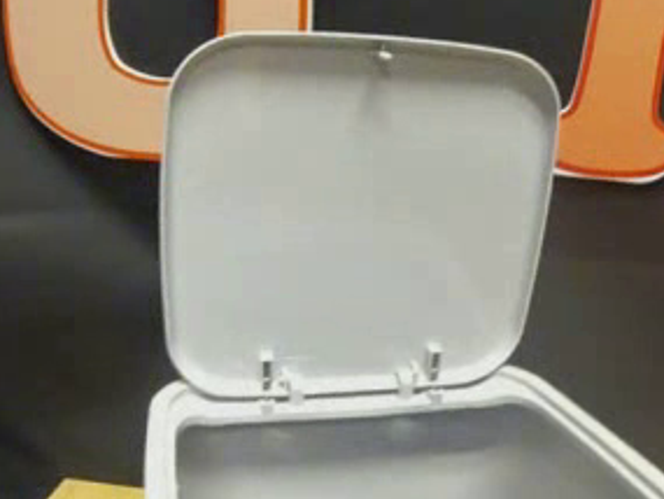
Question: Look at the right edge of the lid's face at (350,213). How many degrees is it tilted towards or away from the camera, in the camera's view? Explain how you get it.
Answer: Normal (right, down, forward): x=0.24, y=0.29, z=-0.93
Result: 15 degrees away.

